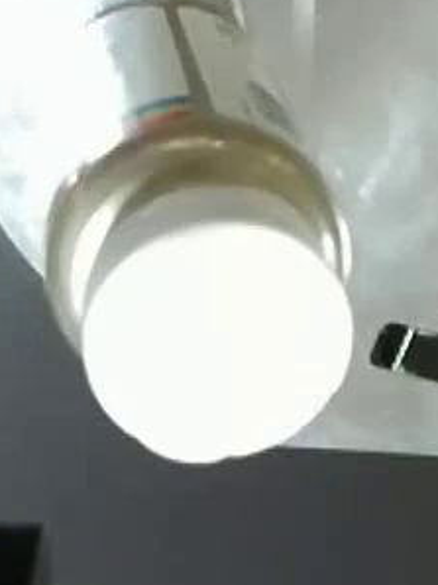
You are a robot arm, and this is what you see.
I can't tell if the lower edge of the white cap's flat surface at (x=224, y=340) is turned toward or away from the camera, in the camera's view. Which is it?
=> Away from the camera
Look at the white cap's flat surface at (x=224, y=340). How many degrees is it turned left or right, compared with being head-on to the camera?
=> Right by 4 degrees
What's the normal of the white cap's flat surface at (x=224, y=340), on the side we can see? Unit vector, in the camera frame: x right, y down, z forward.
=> x=0.07, y=0.43, z=-0.90
